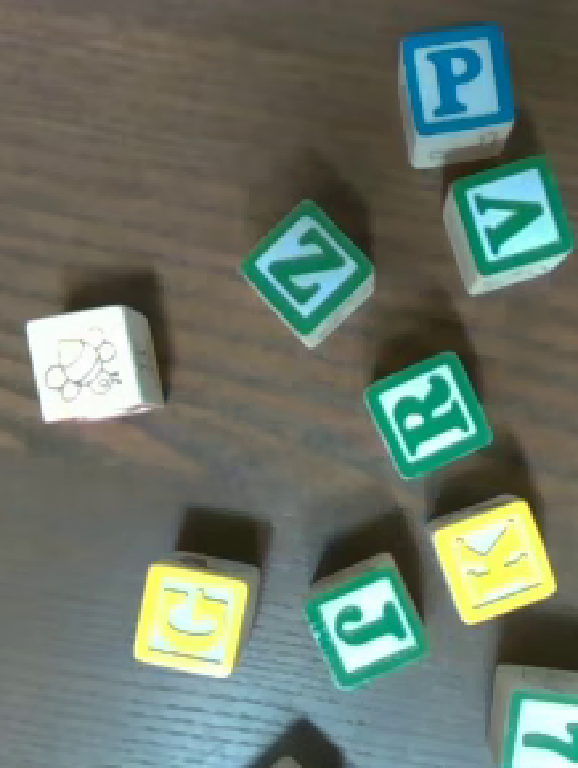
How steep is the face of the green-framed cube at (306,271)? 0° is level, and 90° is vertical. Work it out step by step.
Normal (right, down, forward): (-0.09, -0.07, -0.99)
Up: (-0.10, -0.07, -0.99)
Result: 0 degrees.
